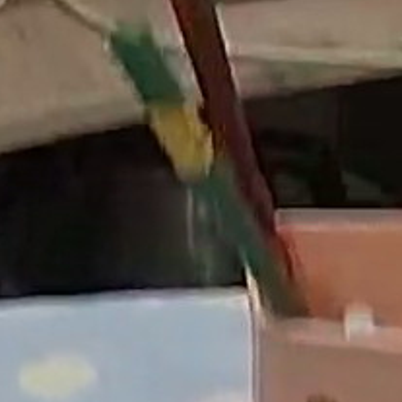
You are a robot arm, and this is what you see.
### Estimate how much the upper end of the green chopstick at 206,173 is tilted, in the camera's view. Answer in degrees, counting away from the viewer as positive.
-47

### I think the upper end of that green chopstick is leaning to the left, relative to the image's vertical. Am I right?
yes

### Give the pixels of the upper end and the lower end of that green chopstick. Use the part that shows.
118,26 and 297,319

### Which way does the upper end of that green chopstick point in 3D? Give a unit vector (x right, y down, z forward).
x=-0.38, y=-0.58, z=-0.72

